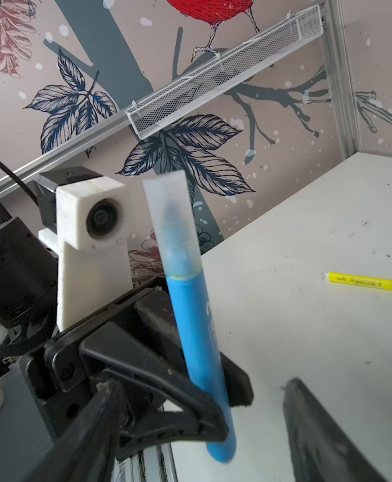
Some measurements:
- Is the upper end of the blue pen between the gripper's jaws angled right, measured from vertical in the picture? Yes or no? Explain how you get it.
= Ends: upper column 159, row 175; lower column 232, row 460
Result: No
